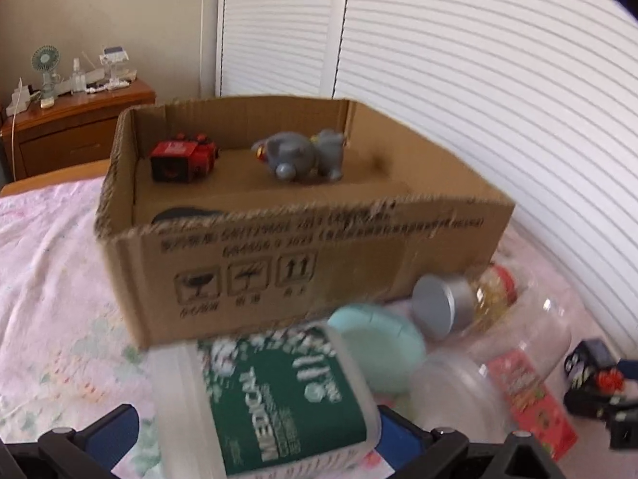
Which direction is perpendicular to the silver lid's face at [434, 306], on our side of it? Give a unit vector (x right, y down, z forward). (-0.88, 0.08, -0.47)
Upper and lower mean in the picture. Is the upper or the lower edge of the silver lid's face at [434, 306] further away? Lower.
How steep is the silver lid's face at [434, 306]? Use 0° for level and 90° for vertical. 87 degrees.
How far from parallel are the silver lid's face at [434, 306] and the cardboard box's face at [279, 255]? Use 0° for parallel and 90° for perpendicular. 89 degrees.
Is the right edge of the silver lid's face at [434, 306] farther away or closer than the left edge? Closer.
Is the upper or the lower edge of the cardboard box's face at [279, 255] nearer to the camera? Upper.
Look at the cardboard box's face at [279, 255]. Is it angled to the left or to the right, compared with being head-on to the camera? Right.
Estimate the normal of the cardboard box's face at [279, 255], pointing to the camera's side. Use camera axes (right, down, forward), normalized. (0.41, 0.56, -0.72)
